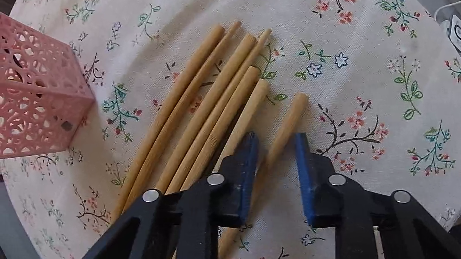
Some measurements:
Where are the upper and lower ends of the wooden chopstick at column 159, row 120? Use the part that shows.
column 221, row 26 and column 113, row 221
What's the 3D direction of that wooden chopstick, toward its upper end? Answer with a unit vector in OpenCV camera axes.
[0.53, -0.84, -0.13]
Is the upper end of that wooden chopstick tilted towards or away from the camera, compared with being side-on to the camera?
towards the camera
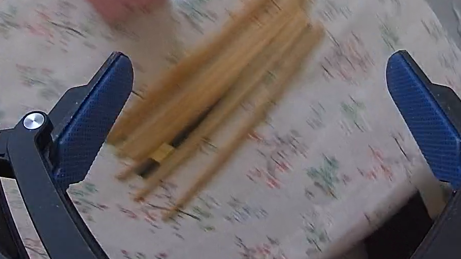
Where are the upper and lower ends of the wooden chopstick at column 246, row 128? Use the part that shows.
column 321, row 25 and column 165, row 222
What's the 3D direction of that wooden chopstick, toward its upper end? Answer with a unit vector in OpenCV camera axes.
[0.61, -0.79, 0.04]
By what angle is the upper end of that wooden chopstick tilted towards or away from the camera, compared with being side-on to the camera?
away from the camera by 5 deg
